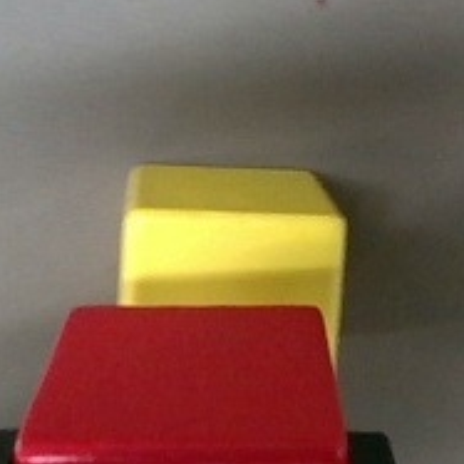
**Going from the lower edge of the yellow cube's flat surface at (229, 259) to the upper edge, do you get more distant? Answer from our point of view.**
No

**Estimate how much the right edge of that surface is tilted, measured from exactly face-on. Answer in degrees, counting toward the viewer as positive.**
-4

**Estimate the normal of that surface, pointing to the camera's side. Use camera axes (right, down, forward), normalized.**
(0.07, 0.16, -0.98)

